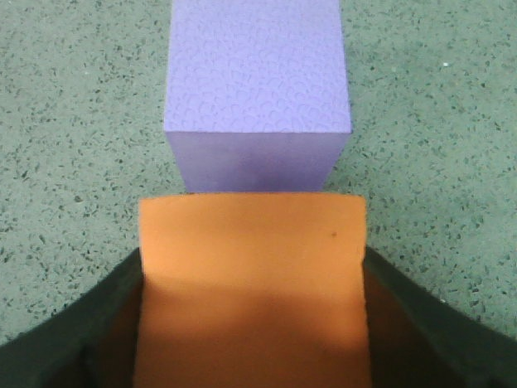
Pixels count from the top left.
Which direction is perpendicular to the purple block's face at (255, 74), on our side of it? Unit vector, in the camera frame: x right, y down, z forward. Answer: [0.02, -0.34, -0.94]
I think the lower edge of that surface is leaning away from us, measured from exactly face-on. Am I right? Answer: nope
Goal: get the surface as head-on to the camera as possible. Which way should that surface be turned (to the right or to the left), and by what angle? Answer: turn it 1 degree left
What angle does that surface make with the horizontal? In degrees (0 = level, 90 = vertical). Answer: 1 degree
